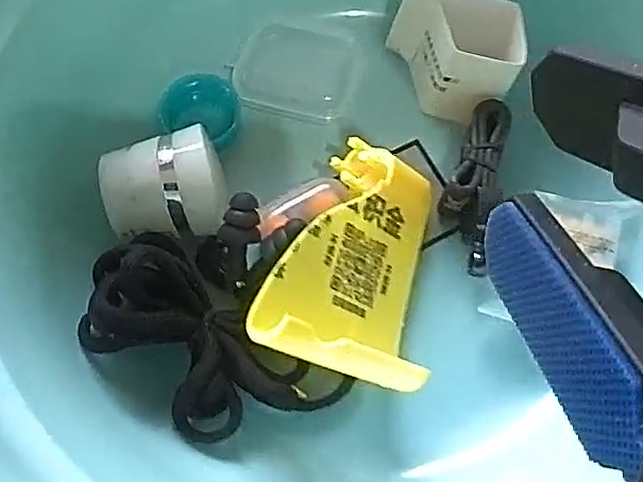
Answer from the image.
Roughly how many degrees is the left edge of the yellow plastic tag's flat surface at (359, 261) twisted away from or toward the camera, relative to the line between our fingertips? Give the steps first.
Normal (right, down, forward): [0.72, -0.02, -0.69]
Line between the fingertips: [0.98, -0.03, 0.18]
Result: toward by 36 degrees
